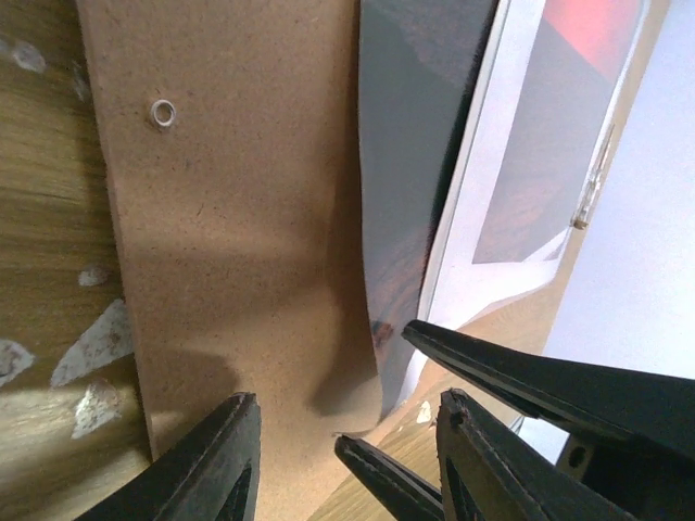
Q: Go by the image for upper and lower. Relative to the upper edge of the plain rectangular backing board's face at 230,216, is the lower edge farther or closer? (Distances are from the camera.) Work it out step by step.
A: Normal (right, down, forward): [0.76, 0.30, -0.58]
Result: Farther.
